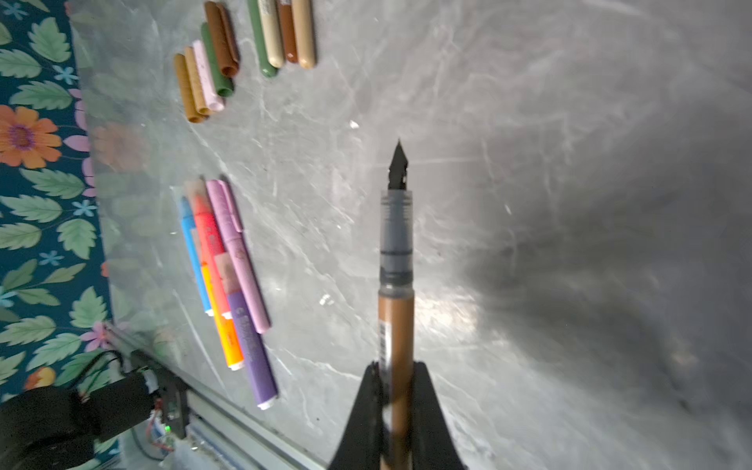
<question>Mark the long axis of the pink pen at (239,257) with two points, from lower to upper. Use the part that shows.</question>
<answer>(264,332) and (214,179)</answer>
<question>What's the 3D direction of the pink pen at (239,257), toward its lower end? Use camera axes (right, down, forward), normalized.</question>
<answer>(0.38, 0.92, -0.11)</answer>
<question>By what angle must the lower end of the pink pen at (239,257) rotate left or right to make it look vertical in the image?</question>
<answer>turn it 18° left</answer>
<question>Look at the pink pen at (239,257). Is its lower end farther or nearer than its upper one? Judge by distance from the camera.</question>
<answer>nearer</answer>
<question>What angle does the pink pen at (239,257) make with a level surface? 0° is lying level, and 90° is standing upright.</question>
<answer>1°</answer>
